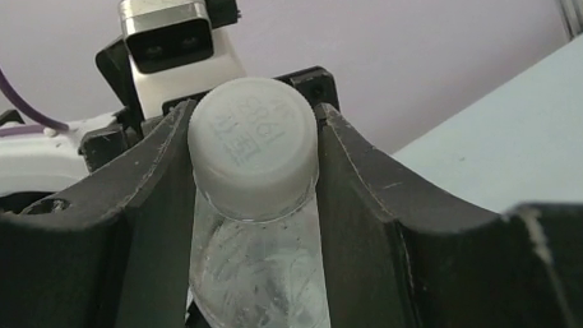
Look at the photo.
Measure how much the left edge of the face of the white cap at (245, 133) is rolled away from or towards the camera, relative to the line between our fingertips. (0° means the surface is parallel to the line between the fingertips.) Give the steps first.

Normal (right, down, forward): [-0.02, -0.30, -0.95]
Line between the fingertips: [1.00, -0.01, 0.05]
Result: away from the camera by 4°

